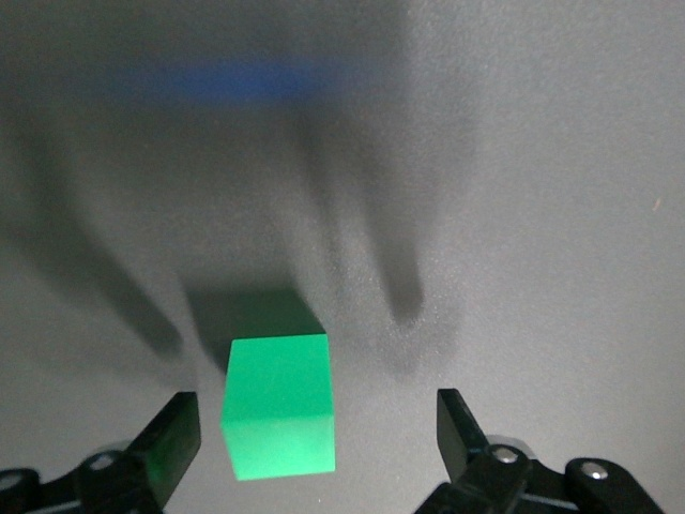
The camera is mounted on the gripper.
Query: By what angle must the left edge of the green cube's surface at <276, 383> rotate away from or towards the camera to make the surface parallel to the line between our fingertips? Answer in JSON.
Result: {"turn": "away", "degrees": 1}
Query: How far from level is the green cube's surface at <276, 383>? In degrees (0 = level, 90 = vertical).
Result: 86 degrees
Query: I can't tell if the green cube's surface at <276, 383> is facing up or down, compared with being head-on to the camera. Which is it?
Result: up
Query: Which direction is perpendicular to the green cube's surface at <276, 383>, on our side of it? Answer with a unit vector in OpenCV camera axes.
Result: x=-0.01, y=-0.77, z=-0.64
